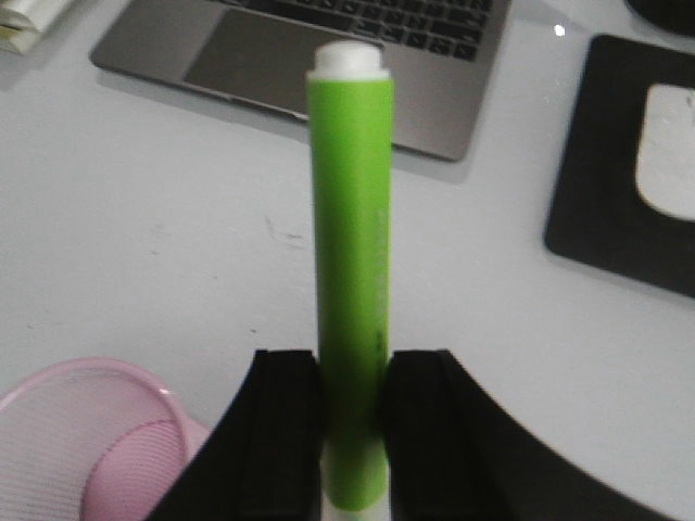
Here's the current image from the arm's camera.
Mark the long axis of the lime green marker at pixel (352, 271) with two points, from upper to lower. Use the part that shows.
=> (352, 41) and (351, 510)
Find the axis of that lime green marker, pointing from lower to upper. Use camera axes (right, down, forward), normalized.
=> x=0.00, y=-0.91, z=-0.41
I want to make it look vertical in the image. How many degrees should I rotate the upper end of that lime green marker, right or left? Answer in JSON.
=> {"turn": "none", "degrees": 0}
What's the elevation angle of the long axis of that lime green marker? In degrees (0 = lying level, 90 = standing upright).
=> 52°.
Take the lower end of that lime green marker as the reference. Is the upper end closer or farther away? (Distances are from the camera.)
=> Closer.
